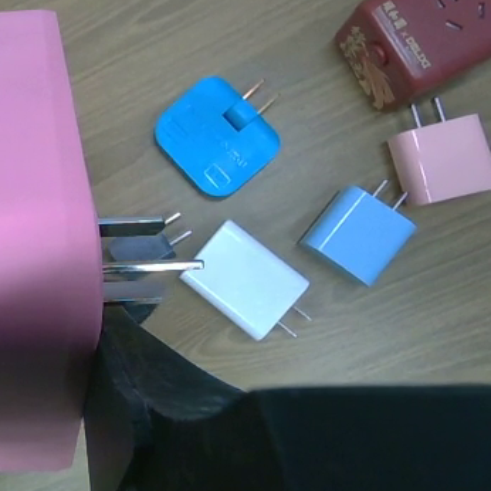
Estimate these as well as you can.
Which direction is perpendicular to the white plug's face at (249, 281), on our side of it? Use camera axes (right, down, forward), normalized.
[0.12, -0.02, -0.99]
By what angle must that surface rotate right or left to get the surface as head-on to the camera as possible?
turn it left by 7°
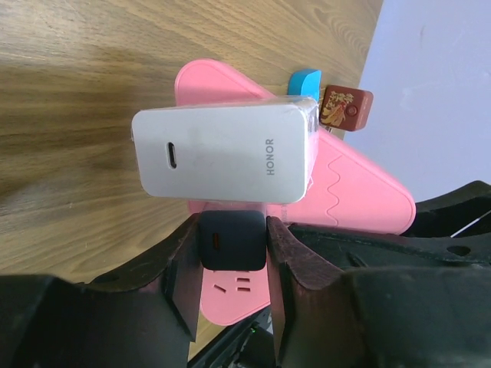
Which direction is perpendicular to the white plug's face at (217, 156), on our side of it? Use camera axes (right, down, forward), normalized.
[-0.30, 0.33, -0.90]
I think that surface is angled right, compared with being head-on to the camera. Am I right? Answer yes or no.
no
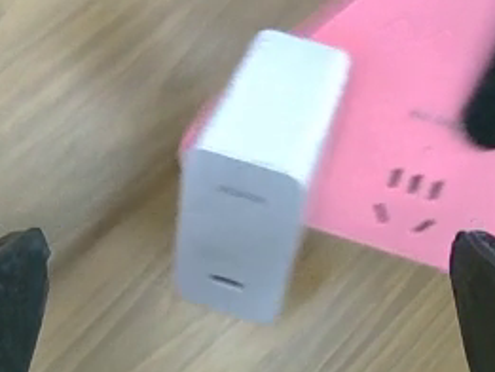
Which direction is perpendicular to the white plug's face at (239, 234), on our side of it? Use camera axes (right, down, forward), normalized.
[-0.31, 0.71, -0.63]
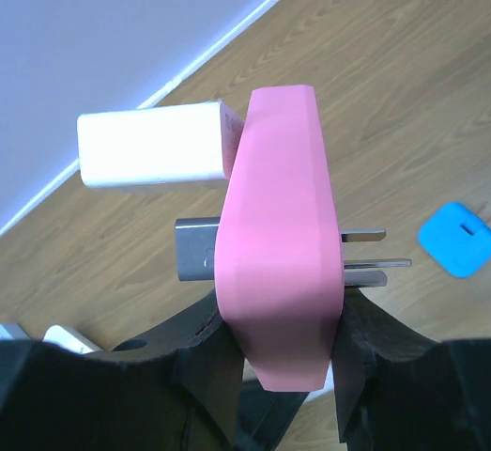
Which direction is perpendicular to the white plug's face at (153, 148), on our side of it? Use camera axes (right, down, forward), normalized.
[-0.25, -0.01, -0.97]
